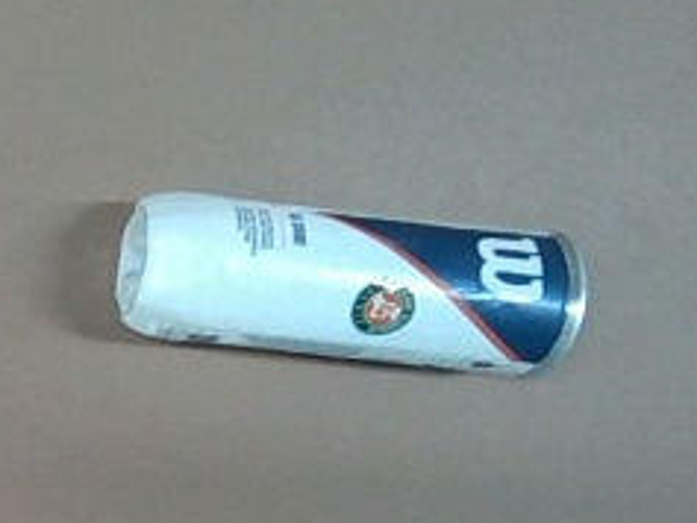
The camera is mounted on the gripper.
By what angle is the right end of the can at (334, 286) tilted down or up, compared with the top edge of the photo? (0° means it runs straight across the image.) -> 6° down
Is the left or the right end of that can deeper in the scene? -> the right end
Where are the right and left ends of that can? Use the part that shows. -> (583, 313) and (118, 263)
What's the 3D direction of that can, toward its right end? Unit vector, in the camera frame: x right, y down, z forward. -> x=0.92, y=0.14, z=0.37
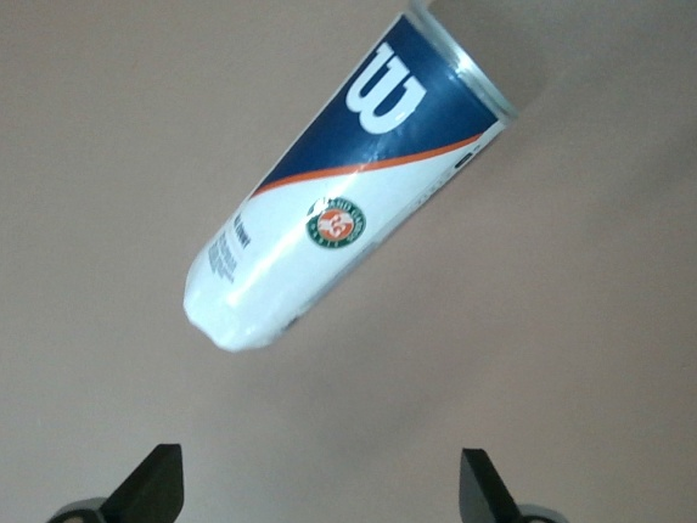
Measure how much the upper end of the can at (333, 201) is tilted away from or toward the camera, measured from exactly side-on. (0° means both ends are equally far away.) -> 24° toward the camera
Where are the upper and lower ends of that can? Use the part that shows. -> (475, 59) and (202, 332)
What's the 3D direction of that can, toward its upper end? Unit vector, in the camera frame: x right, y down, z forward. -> x=0.68, y=-0.61, z=-0.41
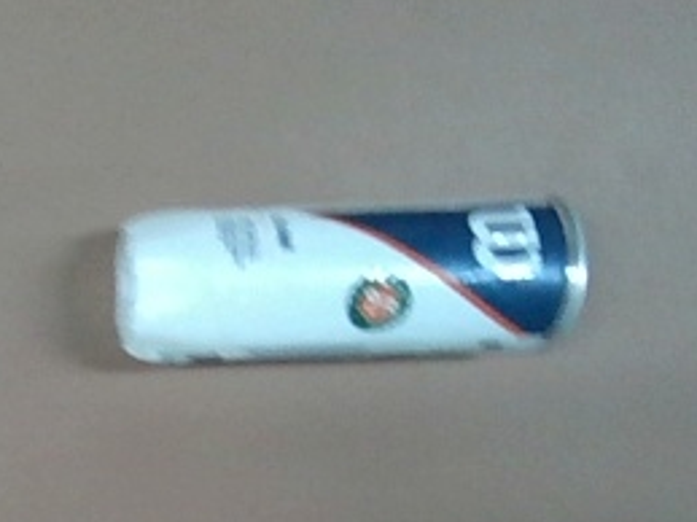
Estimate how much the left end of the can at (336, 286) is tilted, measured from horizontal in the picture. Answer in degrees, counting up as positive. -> 0
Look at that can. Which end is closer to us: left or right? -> the left end
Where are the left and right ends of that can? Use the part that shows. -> (116, 288) and (586, 285)
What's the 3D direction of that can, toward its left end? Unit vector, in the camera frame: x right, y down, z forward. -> x=-0.96, y=-0.04, z=-0.29
